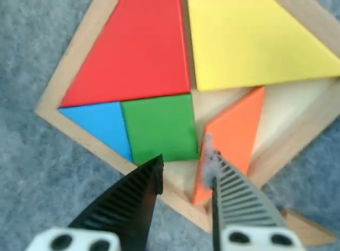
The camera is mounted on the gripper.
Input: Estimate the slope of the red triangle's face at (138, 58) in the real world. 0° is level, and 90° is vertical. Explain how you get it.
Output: Normal (right, down, forward): x=-0.13, y=0.30, z=-0.95
Up: x=-0.11, y=0.32, z=-0.94
Result: 2 degrees.
